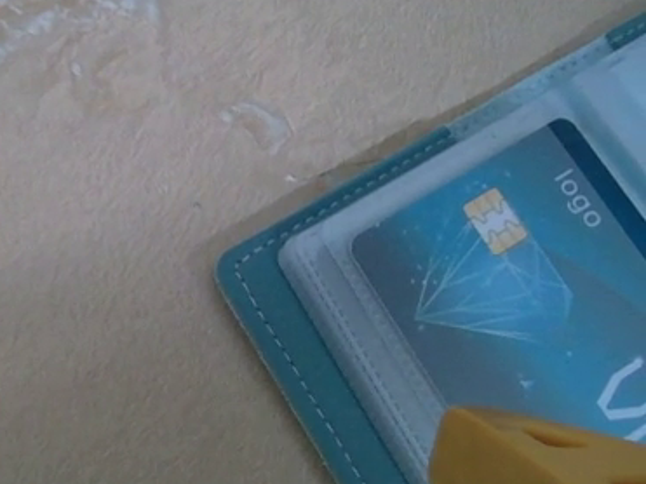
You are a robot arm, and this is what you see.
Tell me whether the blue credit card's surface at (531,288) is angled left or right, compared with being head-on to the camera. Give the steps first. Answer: Normal (right, down, forward): (0.32, -0.15, -0.94)
Result: right
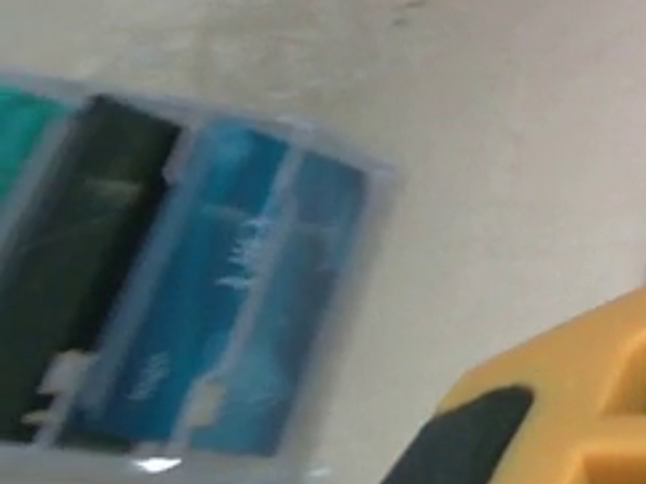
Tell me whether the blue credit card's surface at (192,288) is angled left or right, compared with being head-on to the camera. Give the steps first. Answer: Normal (right, down, forward): (0.29, -0.15, -0.94)
Result: right
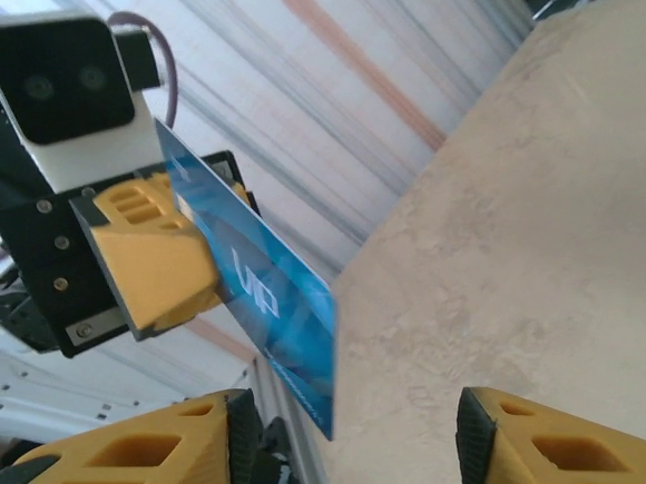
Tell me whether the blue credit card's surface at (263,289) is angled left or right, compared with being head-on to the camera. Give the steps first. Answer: Normal (right, down, forward): (-0.82, 0.34, -0.47)
Result: left
